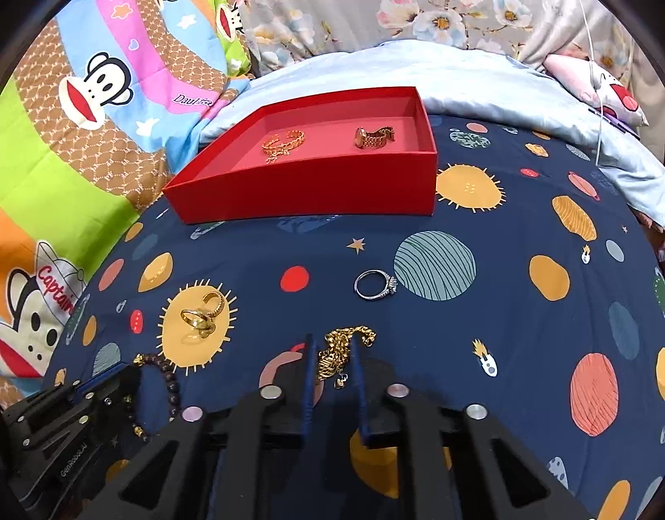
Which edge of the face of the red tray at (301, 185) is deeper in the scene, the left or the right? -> The left edge.
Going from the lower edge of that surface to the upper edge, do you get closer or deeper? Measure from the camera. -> Closer.
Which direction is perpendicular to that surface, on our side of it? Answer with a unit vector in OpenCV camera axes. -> x=-0.21, y=0.76, z=-0.61
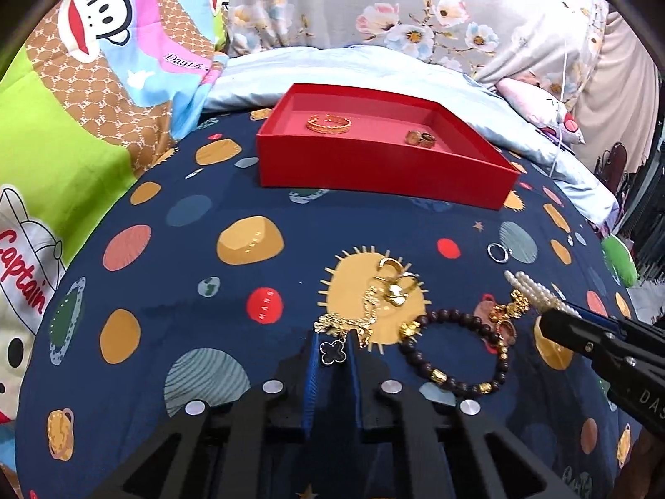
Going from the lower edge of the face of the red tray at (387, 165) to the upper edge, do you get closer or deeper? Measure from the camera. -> Closer.
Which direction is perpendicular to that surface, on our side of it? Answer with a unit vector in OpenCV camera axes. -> x=0.01, y=0.74, z=-0.68
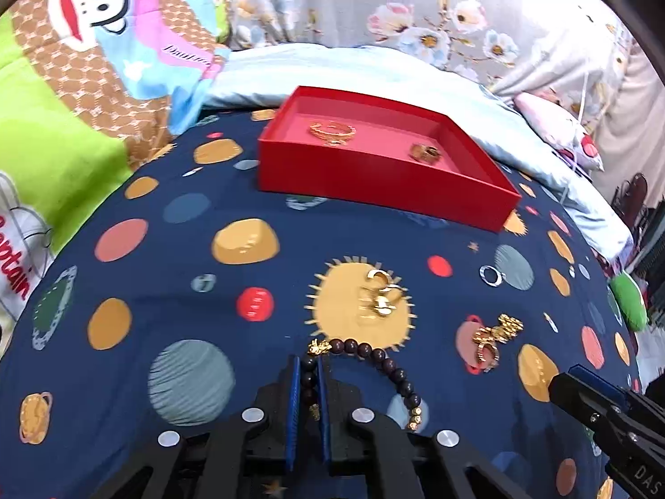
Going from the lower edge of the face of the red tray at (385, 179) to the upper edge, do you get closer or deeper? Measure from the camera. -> Closer.
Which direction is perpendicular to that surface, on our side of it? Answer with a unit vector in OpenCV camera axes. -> x=-0.04, y=0.71, z=-0.70
